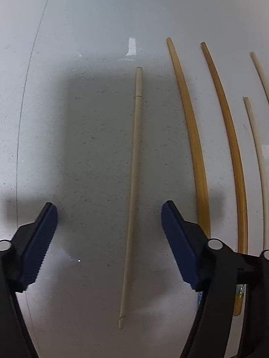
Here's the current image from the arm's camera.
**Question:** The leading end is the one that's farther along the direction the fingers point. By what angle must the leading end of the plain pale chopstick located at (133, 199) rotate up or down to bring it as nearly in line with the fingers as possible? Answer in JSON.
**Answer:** {"turn": "down", "degrees": 65}

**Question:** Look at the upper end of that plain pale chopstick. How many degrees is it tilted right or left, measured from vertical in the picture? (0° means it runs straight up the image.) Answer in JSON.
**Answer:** {"direction": "right", "degrees": 4}

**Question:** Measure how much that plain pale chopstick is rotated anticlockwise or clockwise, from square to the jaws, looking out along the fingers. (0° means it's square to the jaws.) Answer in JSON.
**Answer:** {"direction": "clockwise", "degrees": 5}

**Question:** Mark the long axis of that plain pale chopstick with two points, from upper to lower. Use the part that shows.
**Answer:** (138, 67) and (119, 328)

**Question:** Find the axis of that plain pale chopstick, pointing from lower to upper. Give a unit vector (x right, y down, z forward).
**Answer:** x=0.06, y=-1.00, z=0.08

